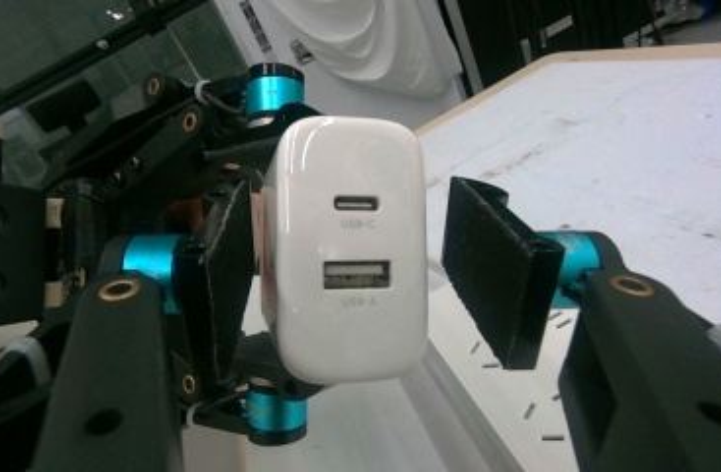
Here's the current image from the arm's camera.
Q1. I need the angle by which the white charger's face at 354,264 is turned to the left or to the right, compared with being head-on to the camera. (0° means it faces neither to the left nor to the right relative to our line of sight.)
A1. right by 13°

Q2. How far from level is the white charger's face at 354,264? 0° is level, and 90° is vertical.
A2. 68°

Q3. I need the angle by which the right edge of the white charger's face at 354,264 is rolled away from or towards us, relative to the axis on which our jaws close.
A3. away by 8°

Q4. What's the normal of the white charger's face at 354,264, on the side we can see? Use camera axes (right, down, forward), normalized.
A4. x=0.24, y=-0.05, z=-0.97

